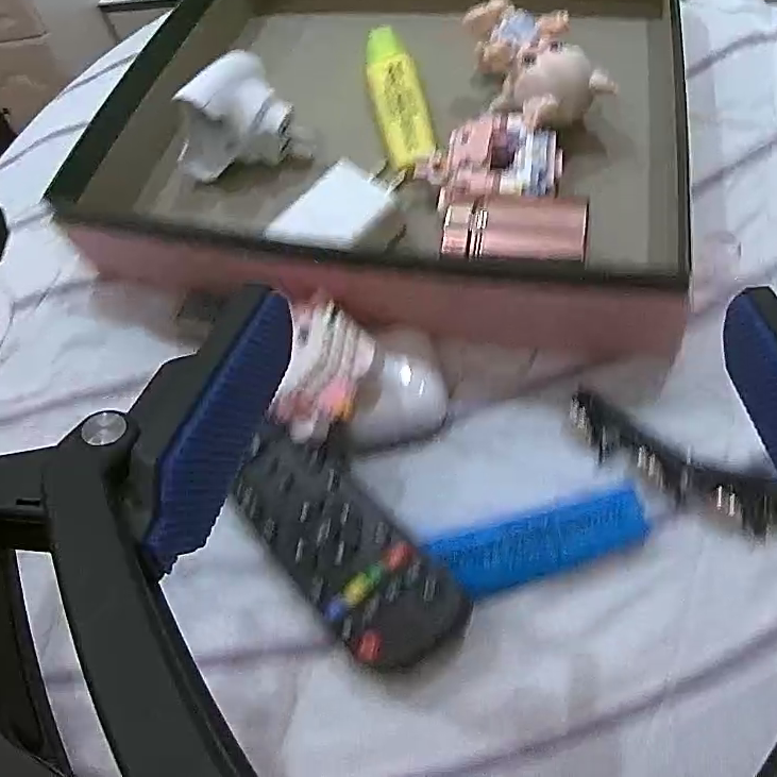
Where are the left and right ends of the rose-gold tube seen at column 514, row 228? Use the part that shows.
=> column 442, row 226 and column 587, row 230
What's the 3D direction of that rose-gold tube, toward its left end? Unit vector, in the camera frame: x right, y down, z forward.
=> [-0.95, -0.10, 0.28]
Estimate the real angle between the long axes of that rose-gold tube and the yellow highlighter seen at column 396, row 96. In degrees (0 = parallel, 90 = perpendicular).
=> 68 degrees
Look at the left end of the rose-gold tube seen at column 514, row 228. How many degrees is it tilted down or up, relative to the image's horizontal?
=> 2 degrees up
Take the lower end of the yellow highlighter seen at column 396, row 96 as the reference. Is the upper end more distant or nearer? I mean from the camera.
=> more distant
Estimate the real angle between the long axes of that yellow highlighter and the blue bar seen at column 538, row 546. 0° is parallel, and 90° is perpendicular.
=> 89 degrees
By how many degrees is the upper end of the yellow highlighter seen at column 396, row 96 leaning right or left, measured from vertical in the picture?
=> 14 degrees left
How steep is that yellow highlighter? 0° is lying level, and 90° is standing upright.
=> 5 degrees
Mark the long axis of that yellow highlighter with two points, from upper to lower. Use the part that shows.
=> column 379, row 26 and column 414, row 166
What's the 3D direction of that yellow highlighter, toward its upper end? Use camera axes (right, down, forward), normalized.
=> [-0.20, -0.92, 0.35]
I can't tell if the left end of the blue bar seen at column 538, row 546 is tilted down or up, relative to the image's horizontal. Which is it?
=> down
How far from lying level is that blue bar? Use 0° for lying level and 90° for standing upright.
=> 1 degree
